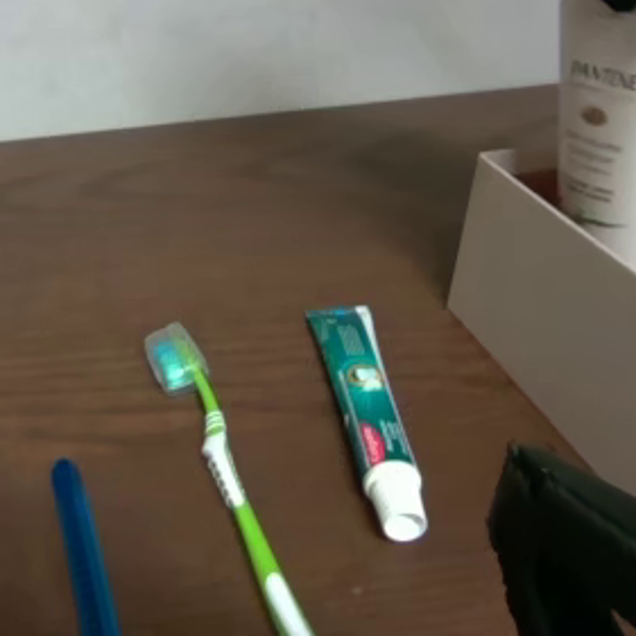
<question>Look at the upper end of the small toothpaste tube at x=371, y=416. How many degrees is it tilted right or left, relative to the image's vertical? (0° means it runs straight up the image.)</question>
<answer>18° left.</answer>
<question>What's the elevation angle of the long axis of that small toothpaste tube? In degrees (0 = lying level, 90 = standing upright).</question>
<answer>0°.</answer>
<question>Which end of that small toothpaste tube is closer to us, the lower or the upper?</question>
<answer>Lower.</answer>
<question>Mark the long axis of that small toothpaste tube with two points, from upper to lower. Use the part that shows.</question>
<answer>x=336, y=304 and x=411, y=540</answer>
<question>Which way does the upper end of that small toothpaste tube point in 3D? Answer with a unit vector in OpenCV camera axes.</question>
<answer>(-0.16, -0.62, 0.77)</answer>
